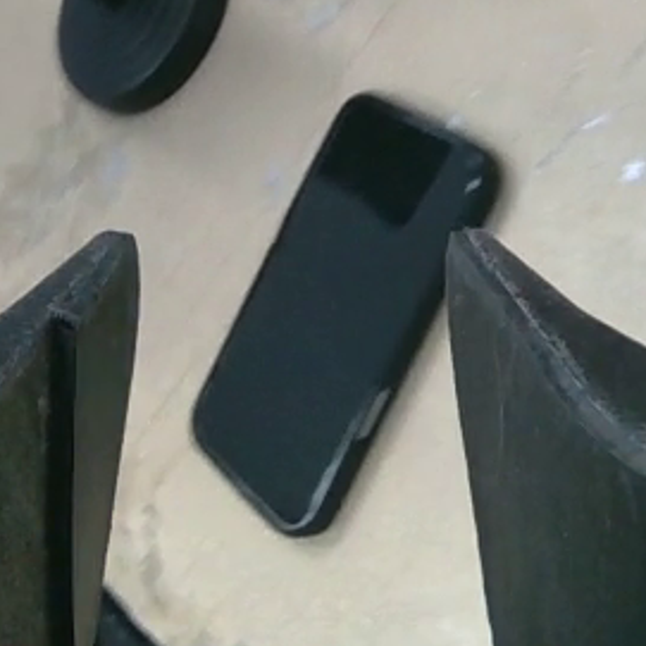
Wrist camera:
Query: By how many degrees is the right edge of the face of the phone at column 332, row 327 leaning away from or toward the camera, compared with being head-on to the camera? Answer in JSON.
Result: {"direction": "toward", "degrees": 39}
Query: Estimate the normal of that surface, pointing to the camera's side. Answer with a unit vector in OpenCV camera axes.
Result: x=-0.63, y=-0.14, z=-0.77
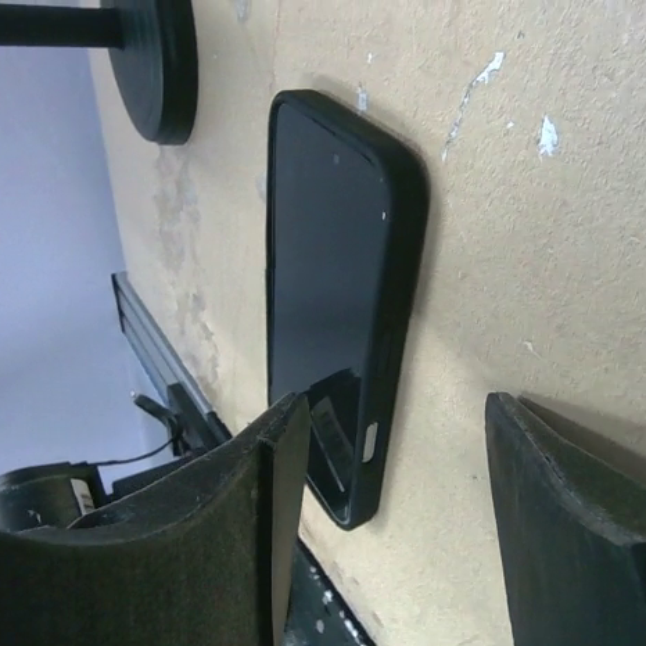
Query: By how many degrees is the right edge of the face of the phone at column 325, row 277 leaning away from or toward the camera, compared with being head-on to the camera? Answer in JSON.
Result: {"direction": "toward", "degrees": 63}
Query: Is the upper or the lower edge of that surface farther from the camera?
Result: The lower edge
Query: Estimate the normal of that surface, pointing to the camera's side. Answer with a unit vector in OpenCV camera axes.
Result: x=-0.87, y=0.23, z=-0.43
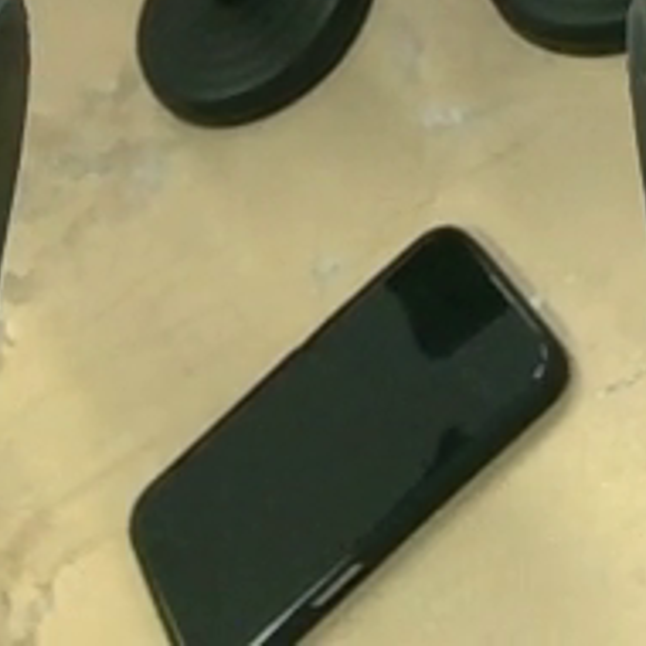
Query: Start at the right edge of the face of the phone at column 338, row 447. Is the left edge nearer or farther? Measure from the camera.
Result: Farther
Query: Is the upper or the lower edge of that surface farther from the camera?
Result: The upper edge
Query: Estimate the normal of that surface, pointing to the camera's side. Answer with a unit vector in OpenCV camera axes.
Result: x=-0.50, y=-0.39, z=-0.77
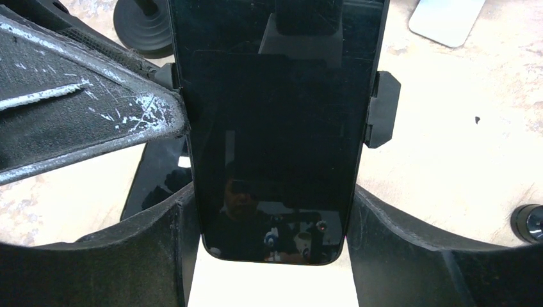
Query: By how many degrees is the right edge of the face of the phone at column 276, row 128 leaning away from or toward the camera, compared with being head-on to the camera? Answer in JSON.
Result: {"direction": "toward", "degrees": 1}
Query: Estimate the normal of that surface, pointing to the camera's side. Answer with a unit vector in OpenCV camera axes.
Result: x=-0.03, y=0.40, z=-0.91
